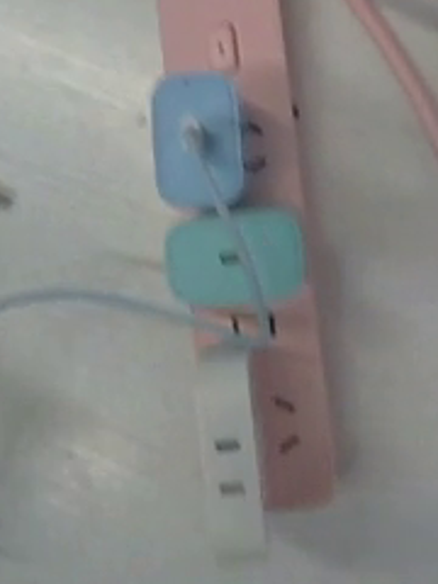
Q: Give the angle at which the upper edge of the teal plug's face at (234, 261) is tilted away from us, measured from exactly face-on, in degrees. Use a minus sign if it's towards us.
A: -3
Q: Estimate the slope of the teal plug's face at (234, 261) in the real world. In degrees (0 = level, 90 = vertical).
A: 4°
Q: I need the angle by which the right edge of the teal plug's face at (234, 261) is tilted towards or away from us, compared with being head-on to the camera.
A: towards us by 9°
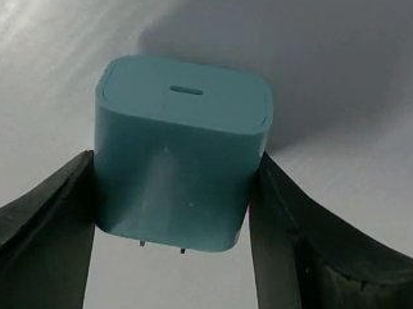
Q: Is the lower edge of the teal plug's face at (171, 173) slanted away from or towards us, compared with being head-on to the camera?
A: away from us
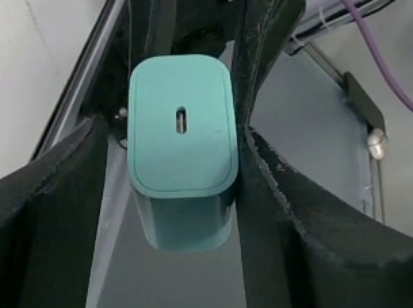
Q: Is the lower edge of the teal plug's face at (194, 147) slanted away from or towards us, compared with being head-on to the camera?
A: towards us
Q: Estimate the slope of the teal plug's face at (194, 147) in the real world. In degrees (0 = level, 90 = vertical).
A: 44°
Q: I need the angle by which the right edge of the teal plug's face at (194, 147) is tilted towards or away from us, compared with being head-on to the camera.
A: away from us by 1°
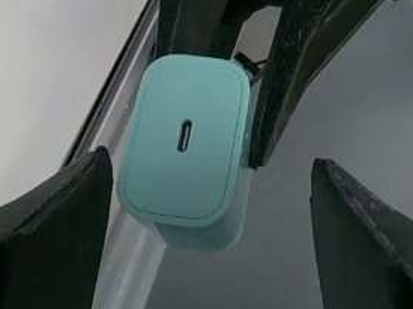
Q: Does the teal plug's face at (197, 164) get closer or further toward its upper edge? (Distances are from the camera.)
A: further
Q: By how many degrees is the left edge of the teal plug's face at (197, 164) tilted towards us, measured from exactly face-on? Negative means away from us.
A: -6
